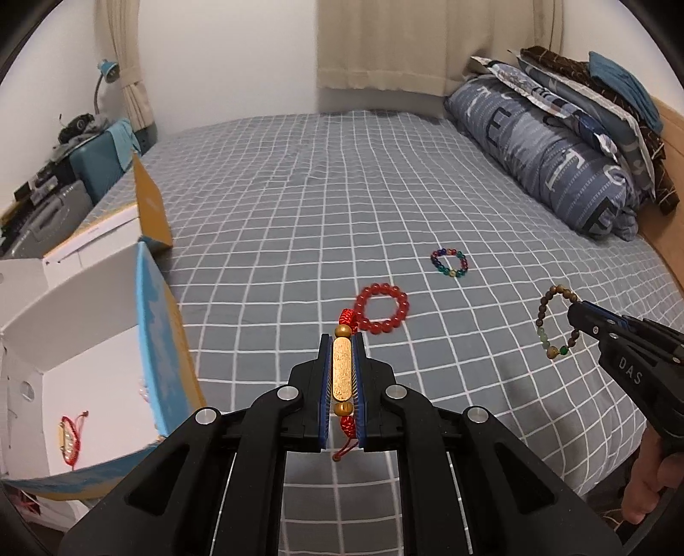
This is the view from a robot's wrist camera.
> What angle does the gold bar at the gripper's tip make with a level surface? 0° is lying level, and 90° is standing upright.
1°.
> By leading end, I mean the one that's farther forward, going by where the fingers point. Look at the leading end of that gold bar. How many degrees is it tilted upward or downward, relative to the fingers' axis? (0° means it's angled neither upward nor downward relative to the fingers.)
28° up.
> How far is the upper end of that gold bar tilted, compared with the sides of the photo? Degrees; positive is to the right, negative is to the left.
0
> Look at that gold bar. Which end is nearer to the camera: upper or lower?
Lower.
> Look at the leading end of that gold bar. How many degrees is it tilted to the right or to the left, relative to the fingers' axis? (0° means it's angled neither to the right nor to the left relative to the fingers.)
0°.
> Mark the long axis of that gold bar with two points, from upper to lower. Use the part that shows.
column 342, row 337 and column 342, row 401
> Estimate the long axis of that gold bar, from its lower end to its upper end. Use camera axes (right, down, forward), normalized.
[0.00, -0.68, 0.73]
